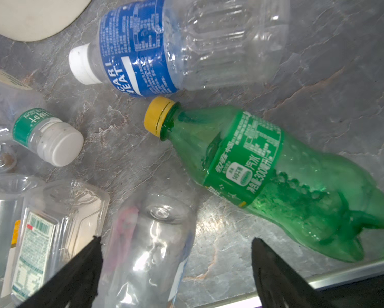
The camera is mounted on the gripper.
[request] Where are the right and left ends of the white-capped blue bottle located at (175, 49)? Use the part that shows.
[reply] (286, 38) and (67, 59)
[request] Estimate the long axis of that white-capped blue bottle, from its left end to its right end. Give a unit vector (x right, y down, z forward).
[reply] x=0.99, y=0.02, z=-0.10
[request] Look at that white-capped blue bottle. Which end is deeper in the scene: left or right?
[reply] the left end
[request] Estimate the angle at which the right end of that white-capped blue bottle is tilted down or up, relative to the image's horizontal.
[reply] up by 5 degrees
